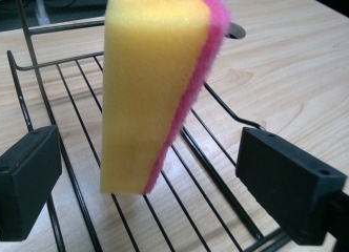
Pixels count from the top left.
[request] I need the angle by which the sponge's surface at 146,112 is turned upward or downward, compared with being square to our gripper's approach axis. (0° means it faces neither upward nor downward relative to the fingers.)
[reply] 34 deg down.
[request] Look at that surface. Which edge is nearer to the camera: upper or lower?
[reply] Upper.
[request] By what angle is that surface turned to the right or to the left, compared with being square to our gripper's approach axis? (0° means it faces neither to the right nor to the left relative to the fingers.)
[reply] 9 deg left.
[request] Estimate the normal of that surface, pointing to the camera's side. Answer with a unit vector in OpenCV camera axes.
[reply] x=0.00, y=0.77, z=-0.63
